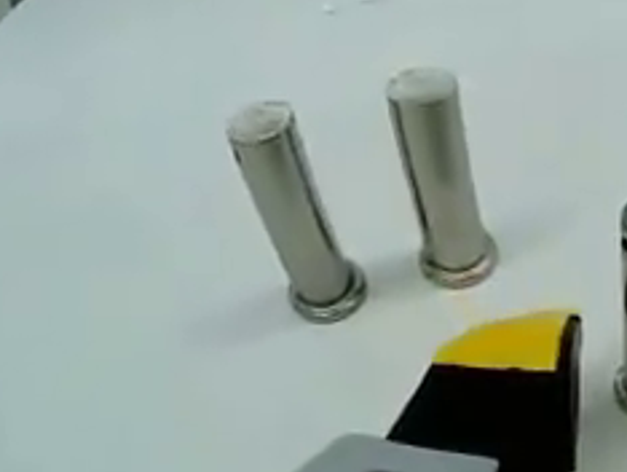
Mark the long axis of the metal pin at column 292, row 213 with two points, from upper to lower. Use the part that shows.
column 252, row 104 and column 341, row 319
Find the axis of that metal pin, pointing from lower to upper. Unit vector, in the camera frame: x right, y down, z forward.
[-0.30, -0.73, -0.62]
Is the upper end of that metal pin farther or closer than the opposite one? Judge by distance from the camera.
Closer.
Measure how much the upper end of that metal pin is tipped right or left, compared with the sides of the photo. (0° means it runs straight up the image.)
22 deg left.
